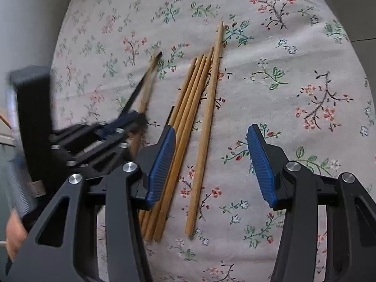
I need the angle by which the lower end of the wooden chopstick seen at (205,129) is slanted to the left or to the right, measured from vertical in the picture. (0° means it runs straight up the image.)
To the left by 9°
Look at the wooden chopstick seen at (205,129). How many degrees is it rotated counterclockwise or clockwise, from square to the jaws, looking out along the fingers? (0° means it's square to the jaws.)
Clockwise by 10°
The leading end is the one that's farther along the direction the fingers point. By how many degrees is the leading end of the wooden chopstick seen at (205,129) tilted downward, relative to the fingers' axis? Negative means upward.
-62
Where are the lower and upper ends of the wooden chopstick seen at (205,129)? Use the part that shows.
(189,235) and (222,20)
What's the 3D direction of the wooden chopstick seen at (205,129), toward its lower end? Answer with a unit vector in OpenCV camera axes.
x=-0.16, y=0.98, z=0.08
